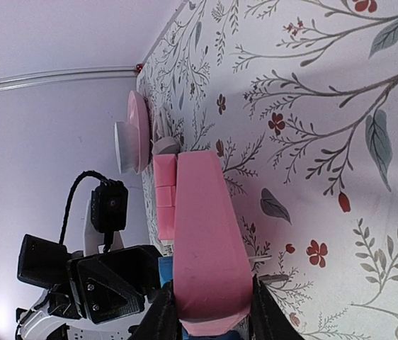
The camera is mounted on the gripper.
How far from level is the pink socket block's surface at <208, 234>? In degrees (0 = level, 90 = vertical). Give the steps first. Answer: Normal (right, down, forward): (-0.03, -0.87, -0.50)
Up: (-0.92, 0.11, -0.37)
Result: 84°.
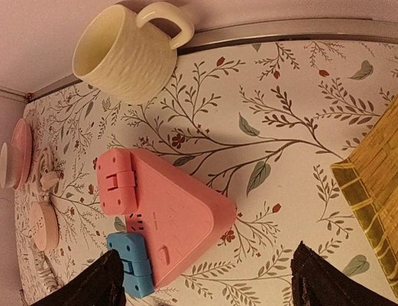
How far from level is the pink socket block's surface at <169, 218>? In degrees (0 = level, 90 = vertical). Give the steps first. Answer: Normal (right, down, forward): (-0.62, -0.04, -0.79)
Up: (-0.48, -0.11, -0.87)
Result: 10°.
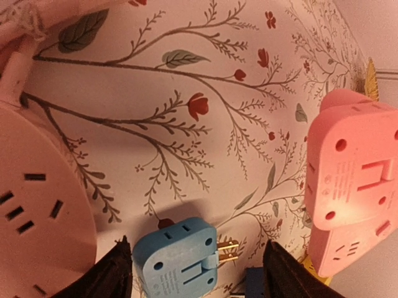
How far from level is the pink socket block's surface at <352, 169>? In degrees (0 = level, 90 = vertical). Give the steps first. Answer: Normal (right, down, forward): (-0.07, 0.43, -0.90)
Up: (0.59, 0.17, -0.79)
Result: 42°.
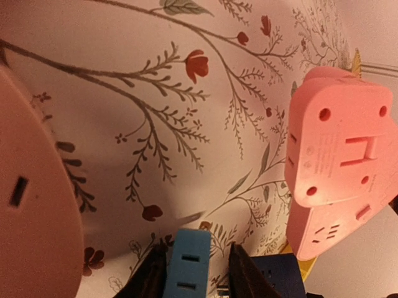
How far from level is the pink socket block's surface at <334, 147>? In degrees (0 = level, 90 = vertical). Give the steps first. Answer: Normal (right, down, forward): (0.01, 0.49, -0.87)
Up: (0.69, 0.24, -0.68)
Result: 43°.
